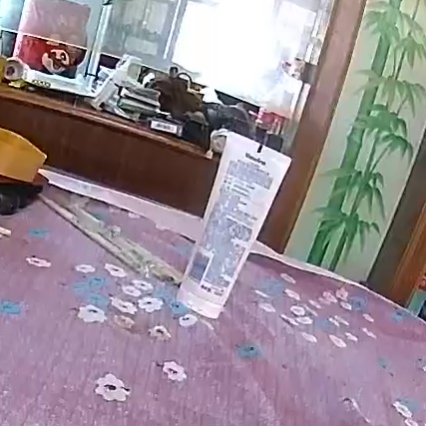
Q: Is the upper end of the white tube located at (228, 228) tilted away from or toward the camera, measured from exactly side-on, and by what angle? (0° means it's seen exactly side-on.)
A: Toward by 6°
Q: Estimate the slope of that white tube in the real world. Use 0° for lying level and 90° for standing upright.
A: 86°
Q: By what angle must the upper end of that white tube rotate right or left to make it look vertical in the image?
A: Turn it left by 21°
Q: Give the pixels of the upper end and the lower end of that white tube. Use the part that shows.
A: (259, 142) and (195, 314)
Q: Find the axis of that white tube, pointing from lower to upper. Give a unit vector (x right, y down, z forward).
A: (0.36, -0.93, -0.08)
